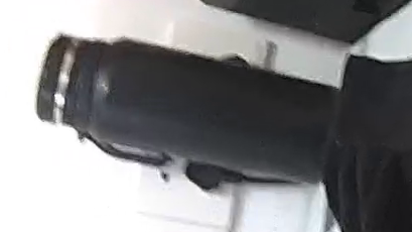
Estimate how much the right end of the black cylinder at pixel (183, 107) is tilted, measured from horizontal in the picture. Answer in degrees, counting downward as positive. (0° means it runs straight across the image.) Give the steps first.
Ends: right (329, 139); left (40, 77)
Result: 12

